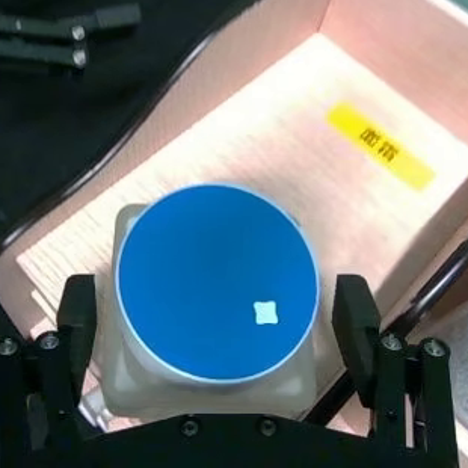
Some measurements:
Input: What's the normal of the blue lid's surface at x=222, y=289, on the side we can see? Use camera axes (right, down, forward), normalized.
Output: x=0.13, y=-0.41, z=-0.90
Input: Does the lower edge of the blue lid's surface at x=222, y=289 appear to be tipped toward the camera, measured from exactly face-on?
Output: yep
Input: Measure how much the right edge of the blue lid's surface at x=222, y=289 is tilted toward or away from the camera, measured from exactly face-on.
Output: 7° away
